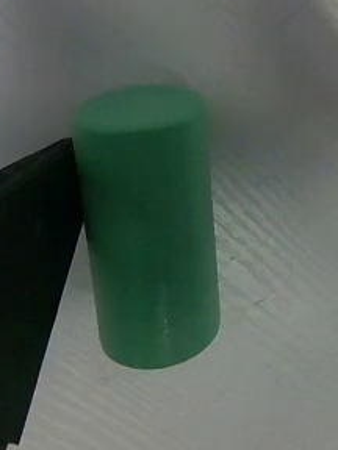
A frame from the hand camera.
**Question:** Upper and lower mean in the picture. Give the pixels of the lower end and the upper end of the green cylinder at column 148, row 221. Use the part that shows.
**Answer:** column 161, row 368 and column 136, row 86

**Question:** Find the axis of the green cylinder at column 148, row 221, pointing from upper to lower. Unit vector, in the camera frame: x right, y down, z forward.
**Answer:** (0.09, 0.91, 0.41)

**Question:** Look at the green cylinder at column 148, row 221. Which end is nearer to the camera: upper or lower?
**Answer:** upper

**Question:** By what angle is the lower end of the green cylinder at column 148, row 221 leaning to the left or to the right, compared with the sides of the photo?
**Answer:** 5 degrees right

